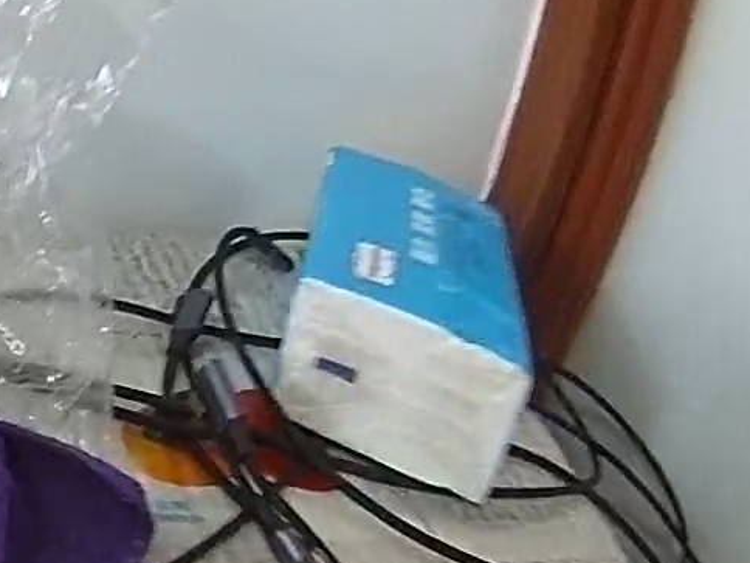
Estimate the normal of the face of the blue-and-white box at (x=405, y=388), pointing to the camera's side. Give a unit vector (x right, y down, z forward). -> x=-0.06, y=0.37, z=-0.93
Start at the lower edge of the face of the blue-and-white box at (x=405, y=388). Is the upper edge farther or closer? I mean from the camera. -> closer
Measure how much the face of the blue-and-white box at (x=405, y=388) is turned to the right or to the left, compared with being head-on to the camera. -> 3 deg to the left
